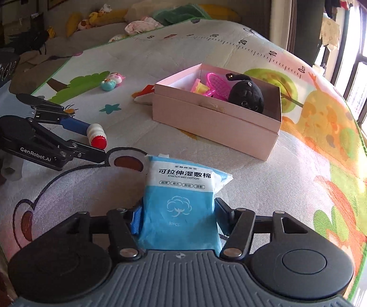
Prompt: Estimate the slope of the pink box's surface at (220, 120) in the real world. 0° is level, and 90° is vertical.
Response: 88°

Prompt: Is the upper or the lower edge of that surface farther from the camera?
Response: lower

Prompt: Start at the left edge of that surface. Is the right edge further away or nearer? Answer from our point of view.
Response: nearer

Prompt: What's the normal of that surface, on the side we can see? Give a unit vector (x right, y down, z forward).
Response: [-0.45, 0.54, -0.71]

